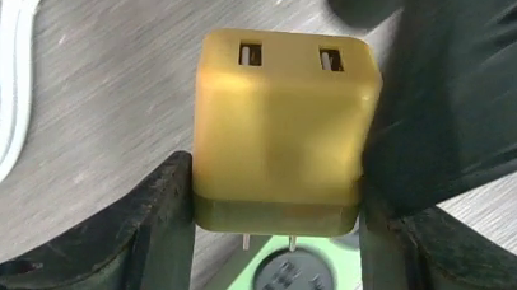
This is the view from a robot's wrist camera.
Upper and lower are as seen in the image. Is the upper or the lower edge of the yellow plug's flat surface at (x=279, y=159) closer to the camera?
The upper edge.
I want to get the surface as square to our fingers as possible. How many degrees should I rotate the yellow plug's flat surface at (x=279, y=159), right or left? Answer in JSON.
{"turn": "left", "degrees": 1}
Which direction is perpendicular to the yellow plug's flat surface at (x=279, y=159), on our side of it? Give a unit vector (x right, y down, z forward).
x=-0.03, y=0.57, z=-0.82
